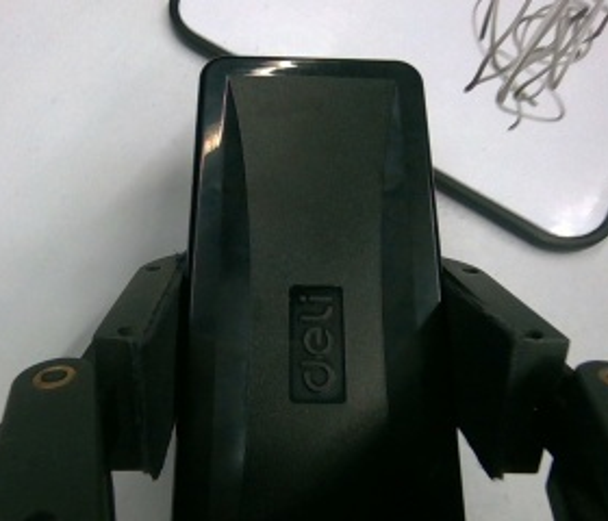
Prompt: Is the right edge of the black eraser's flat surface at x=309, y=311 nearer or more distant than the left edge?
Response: more distant

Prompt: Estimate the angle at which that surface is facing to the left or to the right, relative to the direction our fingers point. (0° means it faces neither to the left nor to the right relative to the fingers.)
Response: right by 3 degrees

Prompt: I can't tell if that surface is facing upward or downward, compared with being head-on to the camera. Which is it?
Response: up

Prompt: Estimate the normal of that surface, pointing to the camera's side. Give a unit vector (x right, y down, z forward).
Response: x=0.13, y=-0.26, z=-0.96

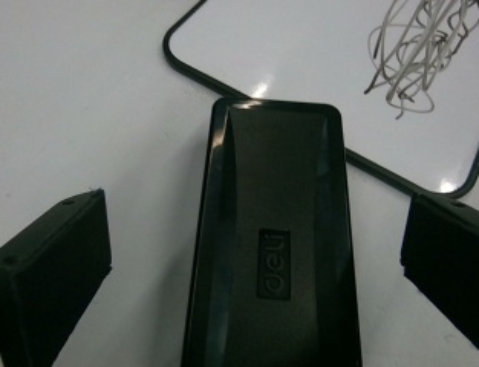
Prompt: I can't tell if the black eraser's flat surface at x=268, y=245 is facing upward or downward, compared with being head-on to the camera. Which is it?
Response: up

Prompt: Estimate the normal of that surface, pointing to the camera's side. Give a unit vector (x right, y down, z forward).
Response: x=0.06, y=-0.42, z=-0.90

